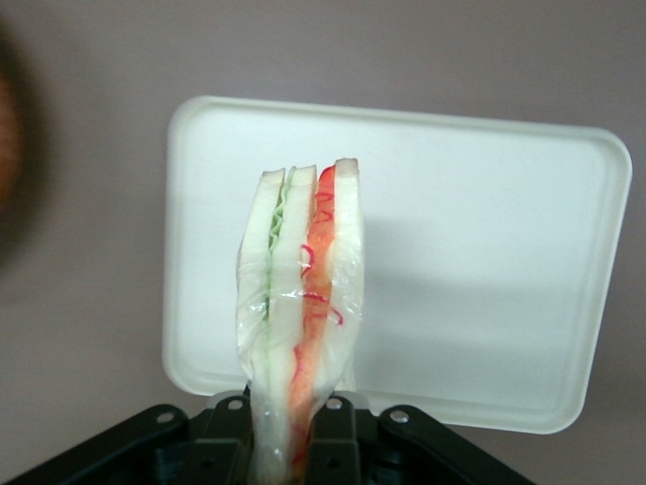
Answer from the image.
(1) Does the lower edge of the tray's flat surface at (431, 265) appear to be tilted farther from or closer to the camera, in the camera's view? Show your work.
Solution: Normal (right, down, forward): [-0.07, 0.13, -0.99]
Result: Farther from the camera
